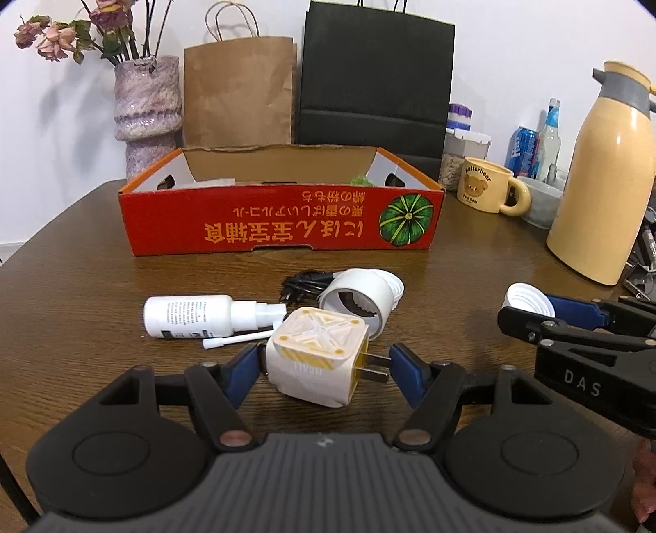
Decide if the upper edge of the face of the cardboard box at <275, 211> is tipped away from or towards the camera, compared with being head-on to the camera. towards
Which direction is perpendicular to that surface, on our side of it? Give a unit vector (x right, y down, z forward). [0.15, 0.58, -0.80]
